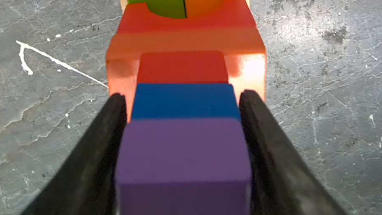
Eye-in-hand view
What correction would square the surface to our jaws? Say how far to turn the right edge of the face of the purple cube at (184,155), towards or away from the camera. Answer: 0 degrees
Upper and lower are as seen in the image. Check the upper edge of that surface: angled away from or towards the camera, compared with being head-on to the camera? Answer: away
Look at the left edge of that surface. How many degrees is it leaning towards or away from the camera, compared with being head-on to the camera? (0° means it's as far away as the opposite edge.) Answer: towards by 1 degree
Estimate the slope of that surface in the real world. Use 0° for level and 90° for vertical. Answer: 84 degrees
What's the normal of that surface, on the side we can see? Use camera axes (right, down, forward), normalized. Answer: [0.02, -0.66, -0.75]
